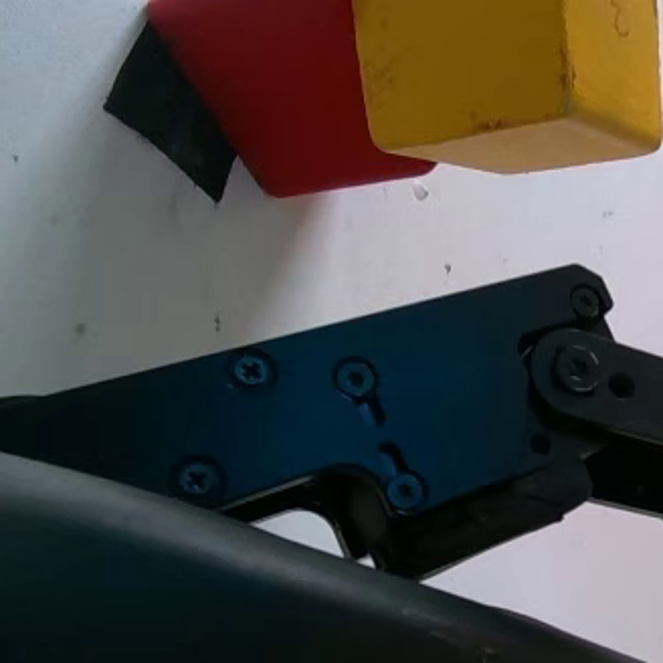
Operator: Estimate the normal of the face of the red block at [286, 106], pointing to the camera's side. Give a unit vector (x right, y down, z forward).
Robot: (-0.46, 0.65, -0.60)
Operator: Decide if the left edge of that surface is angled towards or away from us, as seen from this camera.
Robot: Away
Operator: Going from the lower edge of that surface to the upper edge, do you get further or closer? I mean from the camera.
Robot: Closer
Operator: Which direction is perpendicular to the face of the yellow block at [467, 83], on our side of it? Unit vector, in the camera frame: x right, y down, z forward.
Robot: (-0.64, 0.08, -0.76)
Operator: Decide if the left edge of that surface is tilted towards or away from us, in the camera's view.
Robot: Away
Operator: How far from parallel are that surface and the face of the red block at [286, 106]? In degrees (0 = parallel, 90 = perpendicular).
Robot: 36 degrees
